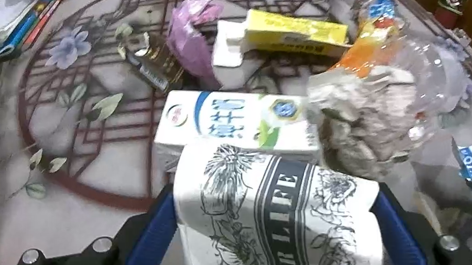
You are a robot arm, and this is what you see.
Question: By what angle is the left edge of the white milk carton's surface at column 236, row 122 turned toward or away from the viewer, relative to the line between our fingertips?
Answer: 5 deg toward.

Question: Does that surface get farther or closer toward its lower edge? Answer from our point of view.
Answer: Closer.

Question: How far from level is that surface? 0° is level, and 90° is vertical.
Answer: 1 deg.

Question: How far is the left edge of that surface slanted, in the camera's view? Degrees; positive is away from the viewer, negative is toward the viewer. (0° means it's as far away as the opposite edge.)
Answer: 1

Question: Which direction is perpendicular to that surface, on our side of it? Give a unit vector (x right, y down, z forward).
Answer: [-0.01, -0.62, -0.78]

